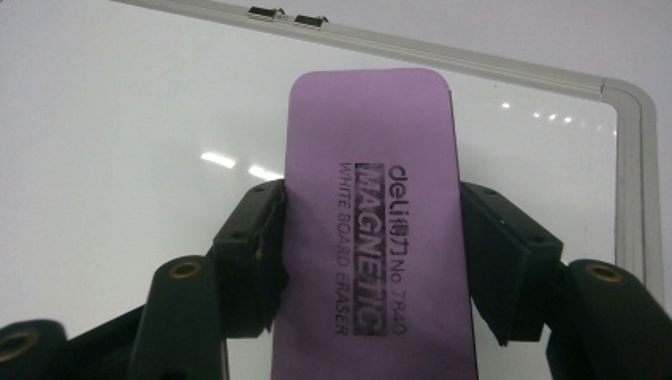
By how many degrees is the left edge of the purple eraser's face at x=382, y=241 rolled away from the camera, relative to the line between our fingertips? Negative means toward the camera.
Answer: 5
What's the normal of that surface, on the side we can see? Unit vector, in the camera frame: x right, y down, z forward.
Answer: x=-0.08, y=-0.24, z=-0.97
